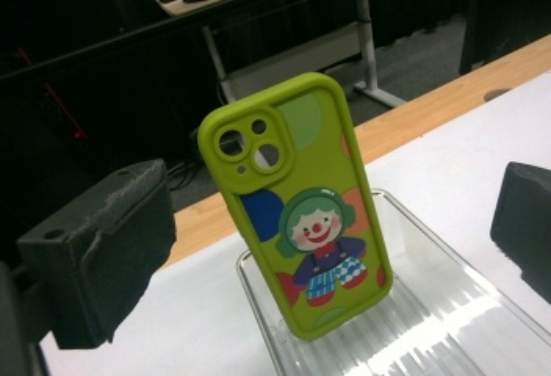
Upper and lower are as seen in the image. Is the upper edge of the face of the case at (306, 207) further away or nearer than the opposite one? nearer
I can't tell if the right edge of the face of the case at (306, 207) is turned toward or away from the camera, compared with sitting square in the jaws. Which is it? away from the camera
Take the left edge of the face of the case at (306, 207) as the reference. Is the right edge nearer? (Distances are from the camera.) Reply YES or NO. NO
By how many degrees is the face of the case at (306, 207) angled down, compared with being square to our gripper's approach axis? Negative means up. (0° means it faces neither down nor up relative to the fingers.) 2
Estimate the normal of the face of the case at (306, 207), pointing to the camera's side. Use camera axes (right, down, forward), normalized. x=0.26, y=0.32, z=-0.91
